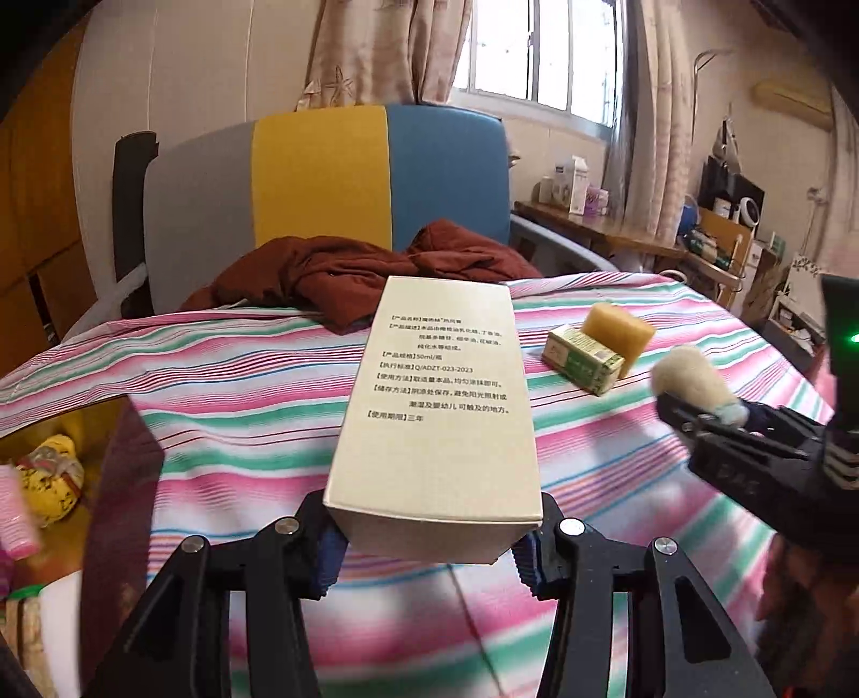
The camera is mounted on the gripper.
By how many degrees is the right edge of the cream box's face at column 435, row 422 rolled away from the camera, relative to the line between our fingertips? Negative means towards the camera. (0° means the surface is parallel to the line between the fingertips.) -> 3
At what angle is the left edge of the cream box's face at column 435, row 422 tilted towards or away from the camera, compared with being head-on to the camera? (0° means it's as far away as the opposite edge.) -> Towards by 6 deg
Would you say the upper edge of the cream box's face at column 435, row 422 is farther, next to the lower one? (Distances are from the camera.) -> Yep
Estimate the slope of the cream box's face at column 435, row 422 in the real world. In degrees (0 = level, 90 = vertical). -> 15 deg
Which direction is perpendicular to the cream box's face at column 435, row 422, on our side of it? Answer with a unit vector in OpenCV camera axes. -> [0.08, -0.69, -0.72]
